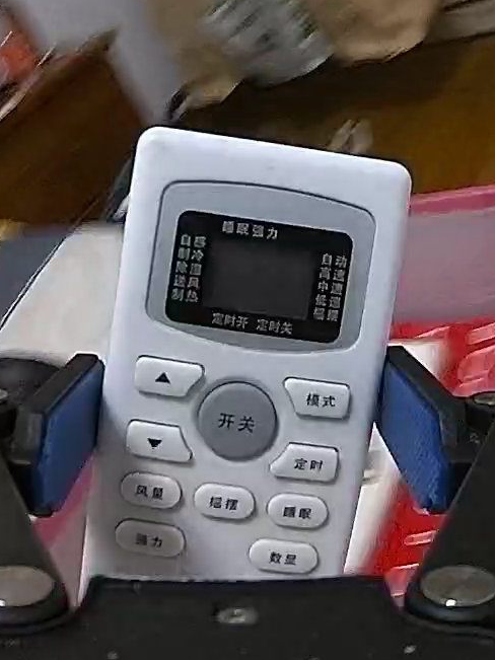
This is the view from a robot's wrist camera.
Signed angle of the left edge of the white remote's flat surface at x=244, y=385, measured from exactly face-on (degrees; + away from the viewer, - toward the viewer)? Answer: 3
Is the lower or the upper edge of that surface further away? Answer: The lower edge
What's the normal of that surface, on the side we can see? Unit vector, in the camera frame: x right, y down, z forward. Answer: [-0.05, 0.15, -0.99]
